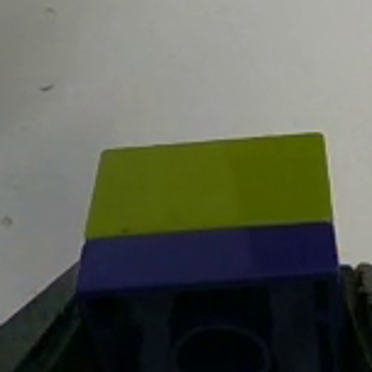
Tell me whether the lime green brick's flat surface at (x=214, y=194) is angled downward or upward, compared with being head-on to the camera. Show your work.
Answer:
Normal (right, down, forward): [-0.11, -0.79, -0.60]
Result: Up
